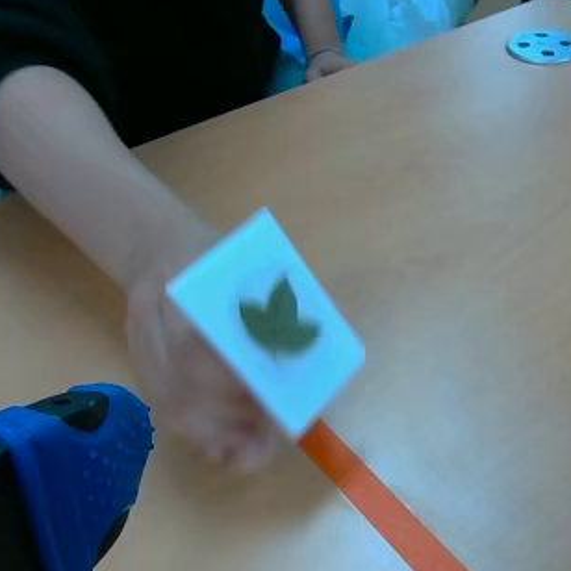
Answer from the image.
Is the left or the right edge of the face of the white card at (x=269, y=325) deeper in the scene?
the right edge
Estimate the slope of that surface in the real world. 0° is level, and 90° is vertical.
58°
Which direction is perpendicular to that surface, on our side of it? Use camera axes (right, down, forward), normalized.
[0.58, -0.12, -0.80]
